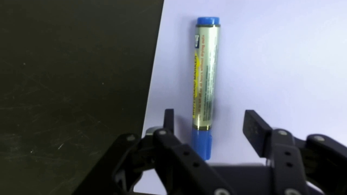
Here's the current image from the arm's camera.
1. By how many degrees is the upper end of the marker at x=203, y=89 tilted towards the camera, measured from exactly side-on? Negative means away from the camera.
18
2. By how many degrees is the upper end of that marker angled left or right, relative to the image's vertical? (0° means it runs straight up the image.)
Right by 3 deg.
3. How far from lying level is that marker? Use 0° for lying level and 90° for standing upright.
2 deg.
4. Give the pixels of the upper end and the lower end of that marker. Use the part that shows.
x=207, y=17 and x=199, y=159
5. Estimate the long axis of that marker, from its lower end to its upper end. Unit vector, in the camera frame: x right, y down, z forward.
x=0.01, y=-0.95, z=-0.31
